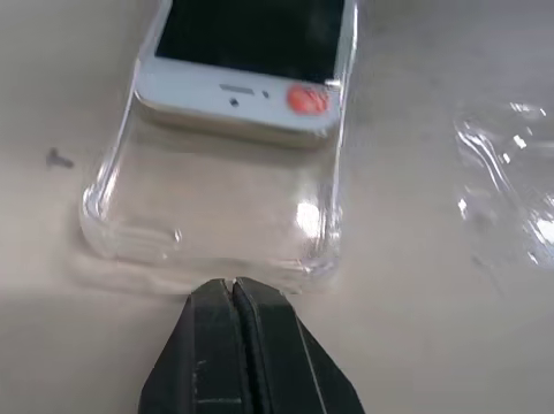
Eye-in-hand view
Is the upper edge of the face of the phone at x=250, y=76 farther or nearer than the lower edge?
Farther.

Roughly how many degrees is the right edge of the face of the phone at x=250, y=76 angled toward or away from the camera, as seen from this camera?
Away from the camera by 11 degrees.

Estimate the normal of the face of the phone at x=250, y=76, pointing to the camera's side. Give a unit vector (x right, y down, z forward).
x=0.20, y=-0.52, z=-0.83

